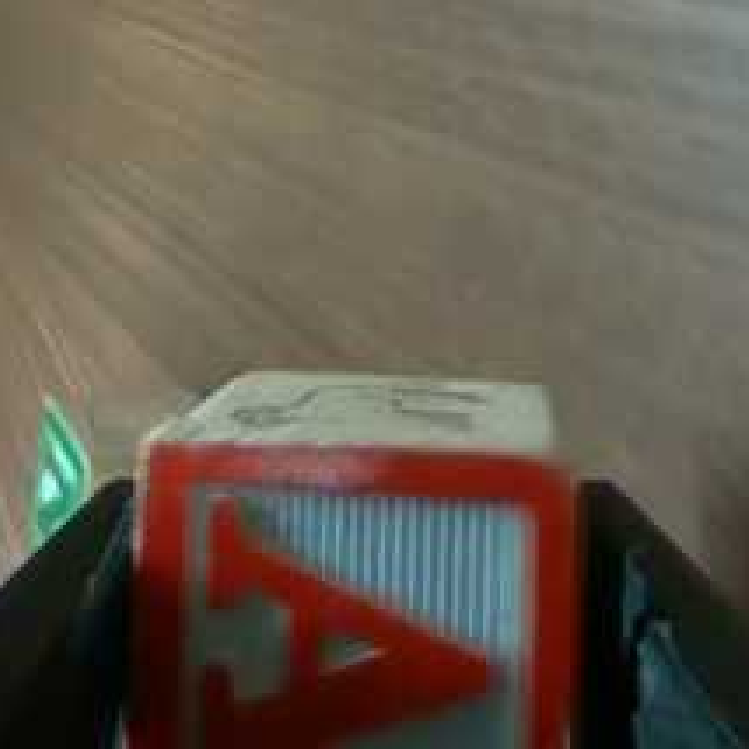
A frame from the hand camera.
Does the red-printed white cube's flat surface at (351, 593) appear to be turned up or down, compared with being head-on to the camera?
Down
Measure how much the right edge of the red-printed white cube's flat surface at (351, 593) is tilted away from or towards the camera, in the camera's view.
Towards by 7 deg
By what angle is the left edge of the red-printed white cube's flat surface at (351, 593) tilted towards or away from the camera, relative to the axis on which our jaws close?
Away by 5 deg
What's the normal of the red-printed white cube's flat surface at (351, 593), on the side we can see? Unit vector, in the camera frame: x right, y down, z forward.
x=-0.09, y=0.15, z=-0.98
